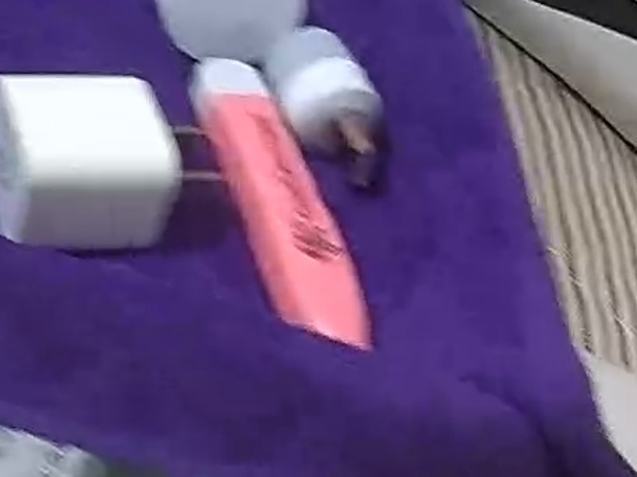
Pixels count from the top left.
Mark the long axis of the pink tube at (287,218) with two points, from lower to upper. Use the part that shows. (344,360) and (220,81)
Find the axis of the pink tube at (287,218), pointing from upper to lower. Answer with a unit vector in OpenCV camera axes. (0.37, 0.77, -0.52)
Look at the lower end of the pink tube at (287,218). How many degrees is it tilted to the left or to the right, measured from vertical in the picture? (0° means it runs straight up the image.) right by 24°
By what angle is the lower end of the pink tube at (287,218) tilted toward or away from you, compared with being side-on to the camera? toward by 34°
